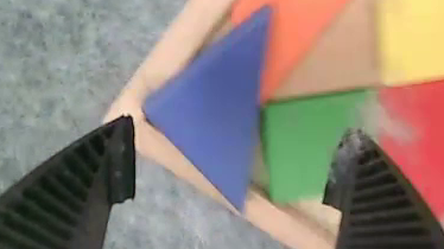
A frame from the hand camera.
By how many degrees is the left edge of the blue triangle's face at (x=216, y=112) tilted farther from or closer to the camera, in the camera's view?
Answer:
3° closer
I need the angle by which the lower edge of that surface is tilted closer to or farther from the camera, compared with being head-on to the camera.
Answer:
23° farther
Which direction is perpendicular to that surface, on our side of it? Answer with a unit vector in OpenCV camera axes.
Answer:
x=0.06, y=0.41, z=-0.91
